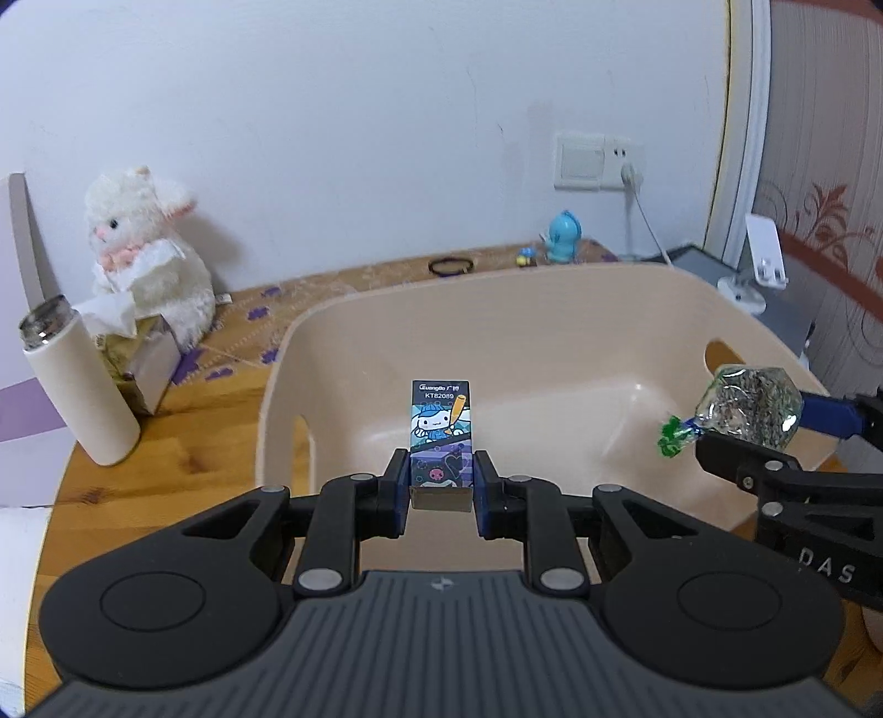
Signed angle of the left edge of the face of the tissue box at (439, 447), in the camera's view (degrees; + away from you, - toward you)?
-2
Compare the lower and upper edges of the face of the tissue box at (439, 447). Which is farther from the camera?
Upper.
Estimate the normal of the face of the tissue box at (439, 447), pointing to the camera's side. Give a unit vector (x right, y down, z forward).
(0.03, -0.77, -0.64)
